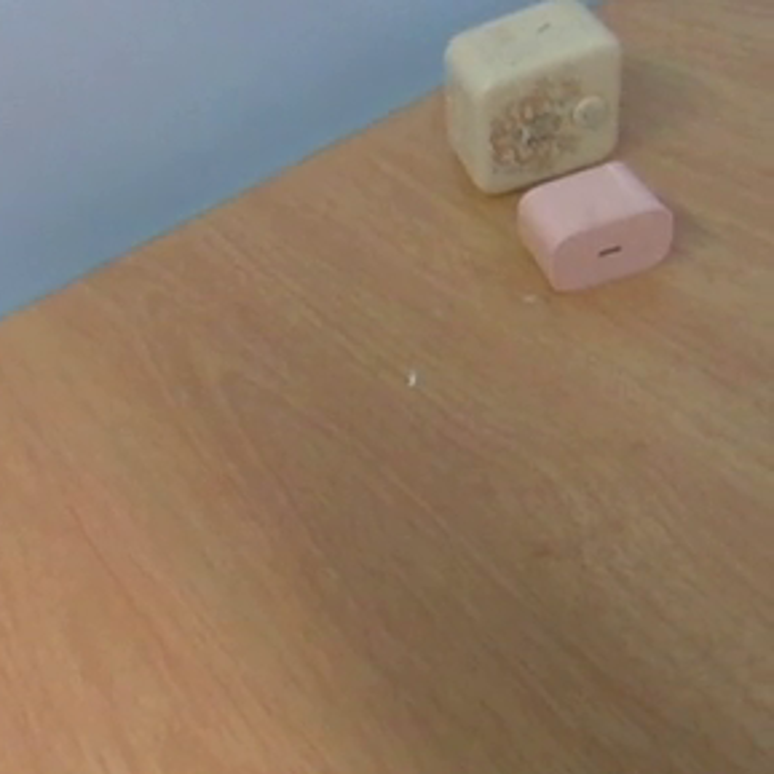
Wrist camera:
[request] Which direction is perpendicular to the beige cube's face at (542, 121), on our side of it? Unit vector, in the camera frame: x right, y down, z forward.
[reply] [0.24, 0.57, -0.79]
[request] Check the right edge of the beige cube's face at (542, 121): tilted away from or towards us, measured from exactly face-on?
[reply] Away.
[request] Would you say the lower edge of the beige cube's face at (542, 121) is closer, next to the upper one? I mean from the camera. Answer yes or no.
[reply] No.
